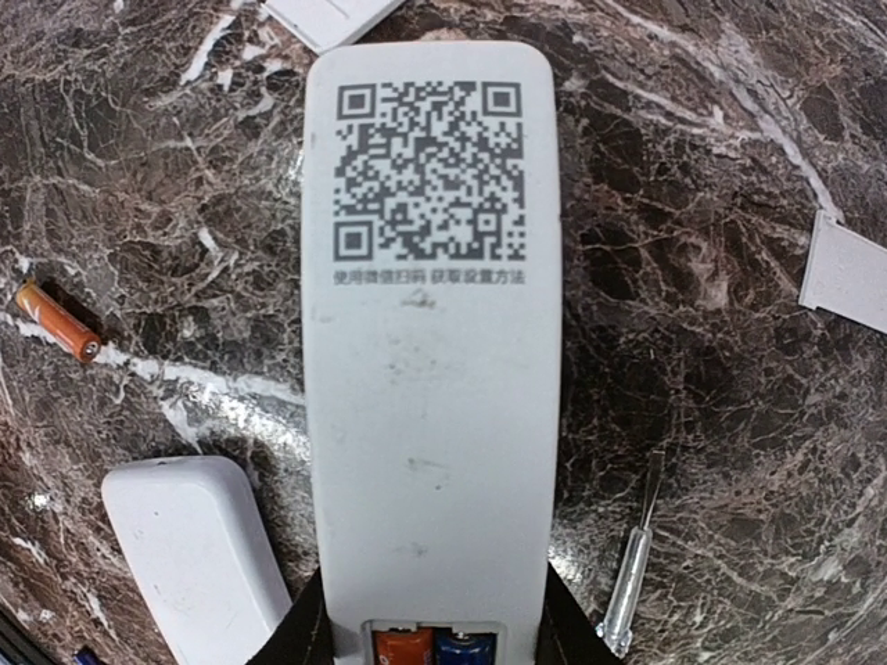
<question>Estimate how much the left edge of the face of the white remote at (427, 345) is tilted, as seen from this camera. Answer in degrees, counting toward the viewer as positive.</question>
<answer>-3</answer>
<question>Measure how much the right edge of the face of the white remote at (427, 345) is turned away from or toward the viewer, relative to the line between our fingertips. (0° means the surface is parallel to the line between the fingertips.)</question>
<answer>Toward by 2°.</answer>
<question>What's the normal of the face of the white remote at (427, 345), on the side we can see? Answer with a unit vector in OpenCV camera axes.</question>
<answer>x=-0.02, y=0.10, z=-1.00</answer>
